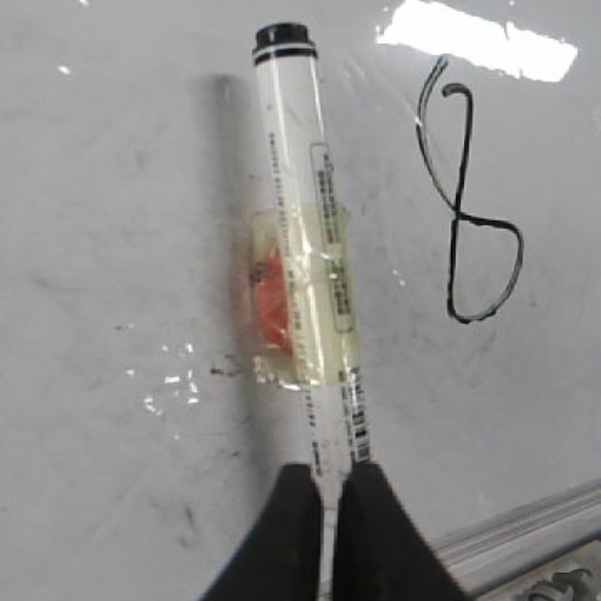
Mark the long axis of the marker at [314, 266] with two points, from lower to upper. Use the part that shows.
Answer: [349, 504] and [279, 23]
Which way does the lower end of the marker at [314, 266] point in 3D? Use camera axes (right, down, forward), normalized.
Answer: x=0.14, y=0.99, z=0.07
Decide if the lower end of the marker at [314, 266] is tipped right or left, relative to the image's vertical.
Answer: Right
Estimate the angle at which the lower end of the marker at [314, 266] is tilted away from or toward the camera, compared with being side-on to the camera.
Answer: Away from the camera by 2°
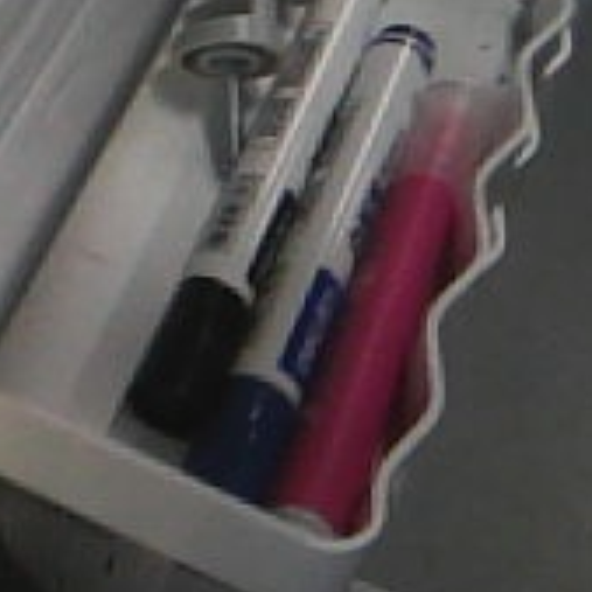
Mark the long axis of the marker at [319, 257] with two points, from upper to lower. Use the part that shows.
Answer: [410, 25] and [229, 492]
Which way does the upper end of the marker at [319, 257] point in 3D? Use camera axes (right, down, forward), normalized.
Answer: x=0.29, y=-0.72, z=0.63
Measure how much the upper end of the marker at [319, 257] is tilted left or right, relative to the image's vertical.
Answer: Right by 21°
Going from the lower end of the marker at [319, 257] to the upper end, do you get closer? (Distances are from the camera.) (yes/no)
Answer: No
